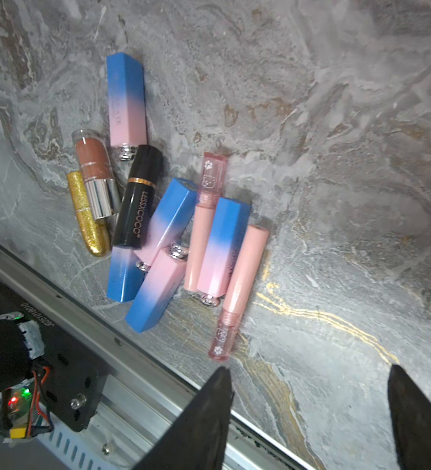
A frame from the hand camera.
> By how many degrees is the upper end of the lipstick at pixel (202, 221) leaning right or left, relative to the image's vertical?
12° right.
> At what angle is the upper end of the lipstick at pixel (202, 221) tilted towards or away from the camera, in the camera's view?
4° towards.
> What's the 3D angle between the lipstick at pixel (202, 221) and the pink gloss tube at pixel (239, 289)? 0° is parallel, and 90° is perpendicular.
8°.
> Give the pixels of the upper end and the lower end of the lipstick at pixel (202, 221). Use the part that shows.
(216, 154) and (188, 290)
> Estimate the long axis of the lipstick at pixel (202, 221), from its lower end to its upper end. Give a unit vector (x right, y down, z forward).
x=0.20, y=-0.97, z=-0.11
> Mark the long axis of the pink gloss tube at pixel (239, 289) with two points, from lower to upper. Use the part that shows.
(218, 360) and (259, 226)
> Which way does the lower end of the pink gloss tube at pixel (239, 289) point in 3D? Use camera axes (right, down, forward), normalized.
x=-0.27, y=0.93, z=0.23
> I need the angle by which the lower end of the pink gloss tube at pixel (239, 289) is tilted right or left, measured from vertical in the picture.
17° left.
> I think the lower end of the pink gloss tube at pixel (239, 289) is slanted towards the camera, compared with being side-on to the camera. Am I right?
No.
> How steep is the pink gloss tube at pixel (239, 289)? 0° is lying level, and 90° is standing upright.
0°.
